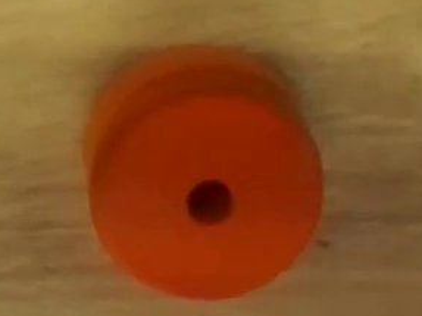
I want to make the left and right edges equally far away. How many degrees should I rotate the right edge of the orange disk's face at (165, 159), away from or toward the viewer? turn it toward the viewer by 8 deg
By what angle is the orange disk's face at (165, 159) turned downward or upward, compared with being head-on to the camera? down by 22 deg
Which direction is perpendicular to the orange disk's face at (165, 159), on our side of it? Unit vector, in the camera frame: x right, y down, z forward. x=0.17, y=0.36, z=-0.92
